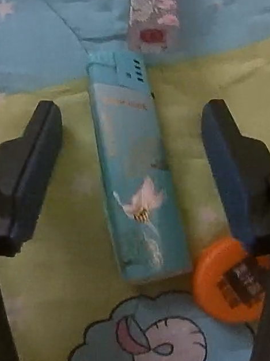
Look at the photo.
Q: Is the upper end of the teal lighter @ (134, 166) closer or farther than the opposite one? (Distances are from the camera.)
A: farther
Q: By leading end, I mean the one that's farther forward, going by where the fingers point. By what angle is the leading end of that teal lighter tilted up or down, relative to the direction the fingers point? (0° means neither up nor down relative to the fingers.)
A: 38° up
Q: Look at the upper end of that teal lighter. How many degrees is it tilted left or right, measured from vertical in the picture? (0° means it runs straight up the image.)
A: 11° left
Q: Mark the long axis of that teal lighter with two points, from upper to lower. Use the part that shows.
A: (113, 50) and (156, 280)
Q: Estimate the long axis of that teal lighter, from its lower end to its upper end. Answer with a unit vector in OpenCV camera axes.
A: (-0.17, -0.97, 0.17)
